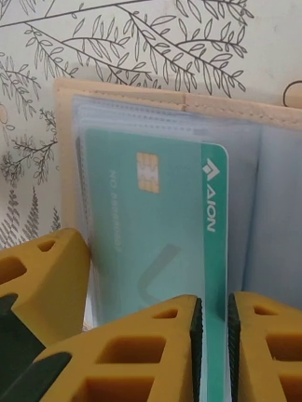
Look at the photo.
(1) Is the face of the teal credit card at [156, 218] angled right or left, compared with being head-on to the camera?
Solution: Left.
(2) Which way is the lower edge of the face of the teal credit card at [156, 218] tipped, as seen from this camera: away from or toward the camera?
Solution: Away.
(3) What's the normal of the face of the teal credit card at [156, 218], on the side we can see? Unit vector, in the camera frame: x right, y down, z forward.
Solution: [-0.66, 0.21, -0.72]
